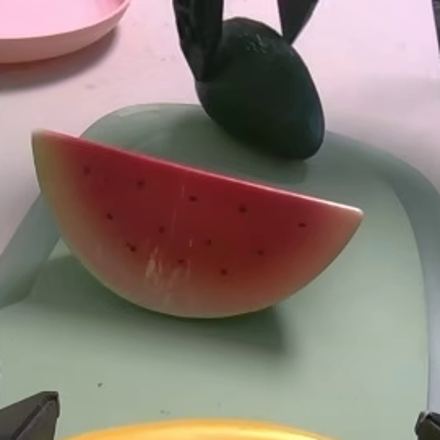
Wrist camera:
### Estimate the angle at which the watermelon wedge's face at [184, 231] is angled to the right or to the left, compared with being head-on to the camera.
Left by 7°

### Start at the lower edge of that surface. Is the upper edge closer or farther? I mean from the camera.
Closer

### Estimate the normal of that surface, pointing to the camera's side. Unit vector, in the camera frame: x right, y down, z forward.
[-0.07, 0.33, -0.94]

